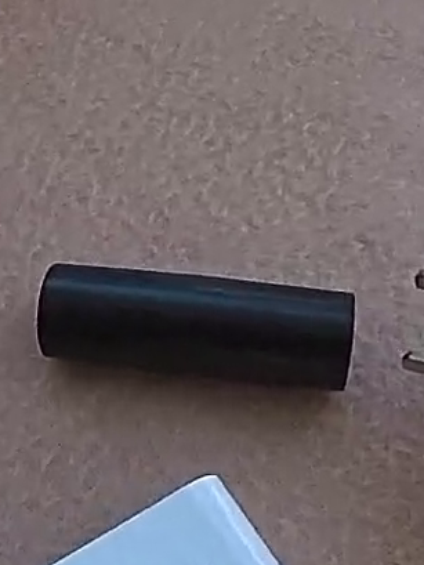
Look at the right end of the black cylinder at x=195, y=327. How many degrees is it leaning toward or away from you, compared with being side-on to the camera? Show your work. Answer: Ends: right x=352, y=345; left x=37, y=310
Axis, left to right (right, down, forward): x=0.99, y=0.10, z=-0.10
Result: toward me by 7°
